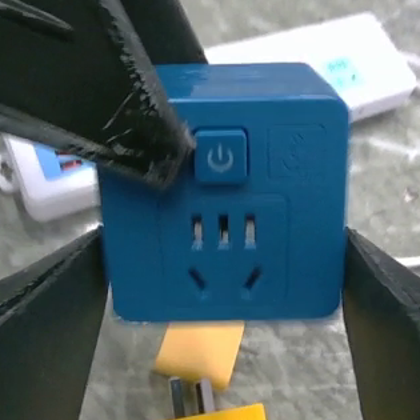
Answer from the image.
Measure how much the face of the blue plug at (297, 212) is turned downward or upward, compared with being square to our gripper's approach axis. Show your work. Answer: Normal (right, down, forward): [-0.02, 0.38, -0.93]
Fingers: [0.04, -0.80, 0.59]
Result: Up by 31 deg
